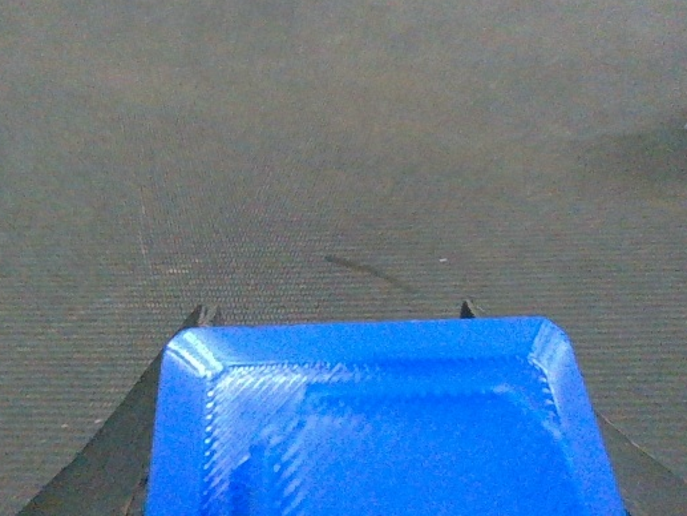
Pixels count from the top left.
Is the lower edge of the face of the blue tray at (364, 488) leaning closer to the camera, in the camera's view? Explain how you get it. Normal (right, down, forward): [0.11, -0.57, -0.82]
Result: yep
